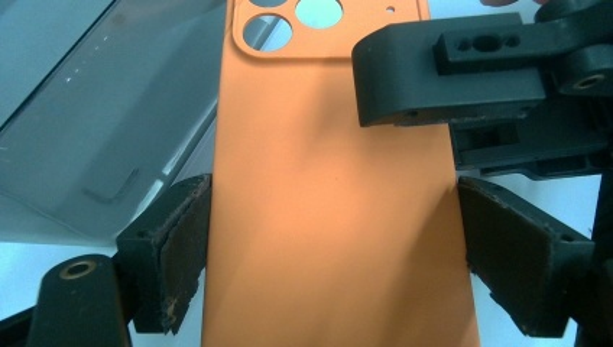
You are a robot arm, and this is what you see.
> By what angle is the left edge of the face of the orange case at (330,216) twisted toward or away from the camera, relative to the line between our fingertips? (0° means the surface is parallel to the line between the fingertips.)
0 deg
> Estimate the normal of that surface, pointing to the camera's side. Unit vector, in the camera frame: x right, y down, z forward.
(-0.01, -0.21, -0.98)
